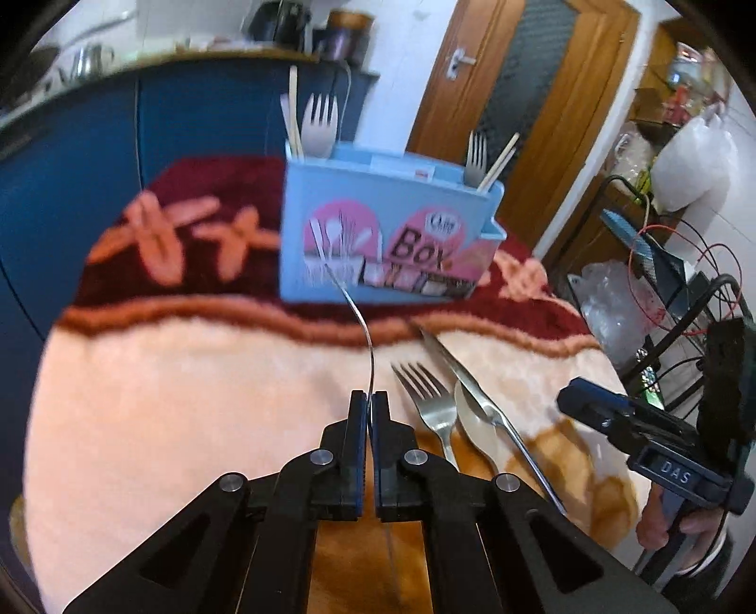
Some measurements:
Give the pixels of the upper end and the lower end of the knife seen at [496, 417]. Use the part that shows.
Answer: [417, 323] and [568, 513]
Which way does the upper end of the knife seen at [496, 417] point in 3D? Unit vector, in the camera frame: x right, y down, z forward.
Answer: (-0.57, -0.69, 0.45)
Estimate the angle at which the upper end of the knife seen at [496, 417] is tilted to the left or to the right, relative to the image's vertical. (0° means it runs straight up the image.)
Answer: 38° to the left
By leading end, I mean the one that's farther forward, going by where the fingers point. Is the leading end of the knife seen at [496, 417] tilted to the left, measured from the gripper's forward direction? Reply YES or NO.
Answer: YES
